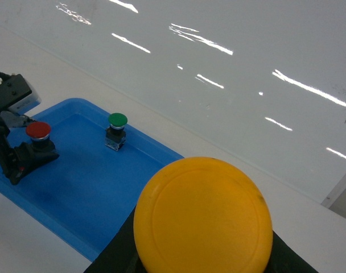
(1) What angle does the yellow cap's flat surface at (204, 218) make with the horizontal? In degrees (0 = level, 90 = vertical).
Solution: 28 deg
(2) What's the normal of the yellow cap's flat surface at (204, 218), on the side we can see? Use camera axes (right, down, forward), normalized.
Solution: x=0.03, y=-0.41, z=-0.91
